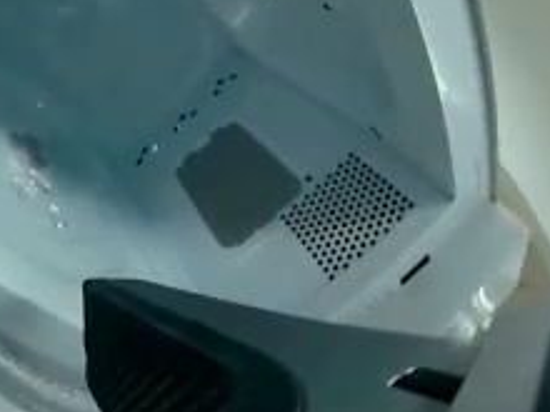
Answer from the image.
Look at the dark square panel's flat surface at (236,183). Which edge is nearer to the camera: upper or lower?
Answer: The lower edge
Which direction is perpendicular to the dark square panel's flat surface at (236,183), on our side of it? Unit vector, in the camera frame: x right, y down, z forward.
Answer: [-0.35, -0.50, -0.79]
